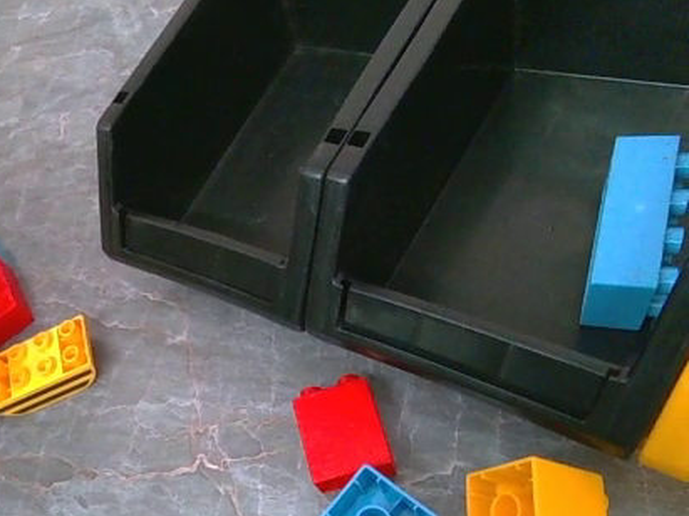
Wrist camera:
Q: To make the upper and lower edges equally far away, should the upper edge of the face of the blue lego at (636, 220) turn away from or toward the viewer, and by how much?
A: Turn it toward the viewer by 35°
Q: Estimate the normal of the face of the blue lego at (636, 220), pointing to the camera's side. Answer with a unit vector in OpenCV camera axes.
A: (-0.22, -0.55, -0.81)
